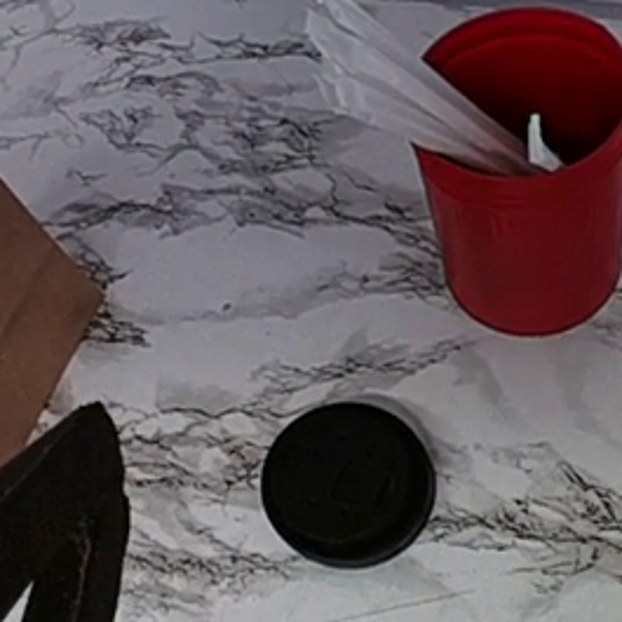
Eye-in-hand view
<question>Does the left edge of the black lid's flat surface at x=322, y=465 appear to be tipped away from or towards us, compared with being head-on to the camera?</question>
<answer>away</answer>
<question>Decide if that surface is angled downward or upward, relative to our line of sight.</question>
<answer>up</answer>
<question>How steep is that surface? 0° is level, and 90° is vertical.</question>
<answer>2 degrees</answer>
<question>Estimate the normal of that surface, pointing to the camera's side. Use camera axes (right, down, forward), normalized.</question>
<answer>(-0.27, -0.46, -0.84)</answer>
